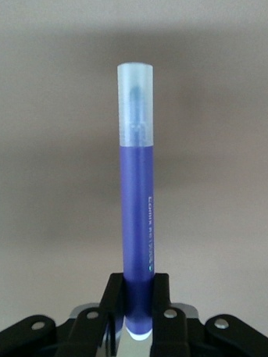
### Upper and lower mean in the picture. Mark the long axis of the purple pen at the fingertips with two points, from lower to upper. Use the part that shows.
(141, 340) and (135, 62)

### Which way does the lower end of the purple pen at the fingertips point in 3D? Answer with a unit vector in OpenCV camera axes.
(0.02, 0.99, 0.12)

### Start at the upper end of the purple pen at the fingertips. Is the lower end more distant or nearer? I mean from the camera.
More distant.

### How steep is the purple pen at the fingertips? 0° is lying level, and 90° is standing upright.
24 degrees.

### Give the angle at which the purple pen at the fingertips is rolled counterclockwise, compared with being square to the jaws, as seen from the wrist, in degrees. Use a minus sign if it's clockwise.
0

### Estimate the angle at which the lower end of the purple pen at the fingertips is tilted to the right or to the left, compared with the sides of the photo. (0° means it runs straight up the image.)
Right by 1 degree.

